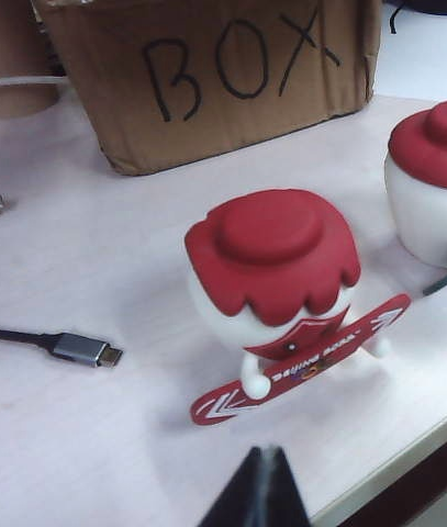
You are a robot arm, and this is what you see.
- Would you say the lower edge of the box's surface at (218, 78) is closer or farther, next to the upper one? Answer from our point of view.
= farther
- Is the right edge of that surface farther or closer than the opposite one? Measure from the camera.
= farther
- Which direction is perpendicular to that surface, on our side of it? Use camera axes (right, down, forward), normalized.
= (0.33, 0.63, -0.70)
